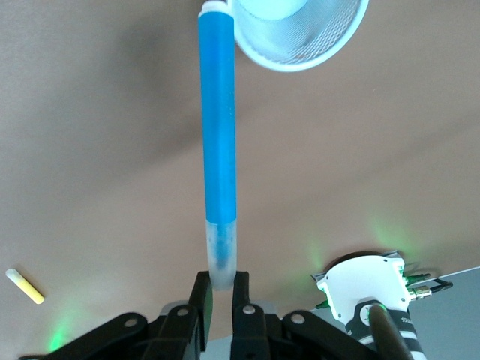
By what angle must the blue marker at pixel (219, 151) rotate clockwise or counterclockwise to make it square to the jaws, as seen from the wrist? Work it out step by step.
Ends: lower (223, 289); upper (215, 1)
Axis, upper to lower (right, down, forward): x=0.01, y=0.97, z=0.25
Fingers: x=0.00, y=-0.11, z=0.99
Result: 0 degrees
